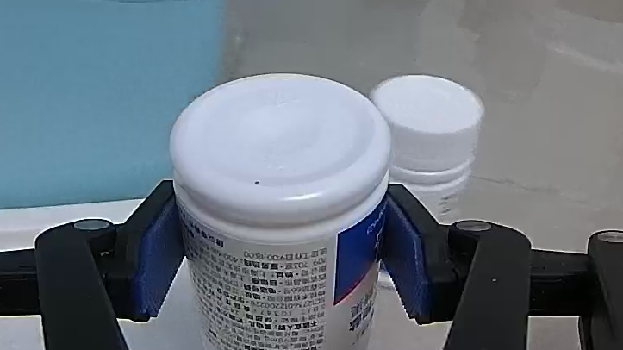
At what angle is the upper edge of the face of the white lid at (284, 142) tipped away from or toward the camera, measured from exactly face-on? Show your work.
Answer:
Normal (right, down, forward): x=0.00, y=-0.73, z=-0.69
Result: away from the camera by 49 deg
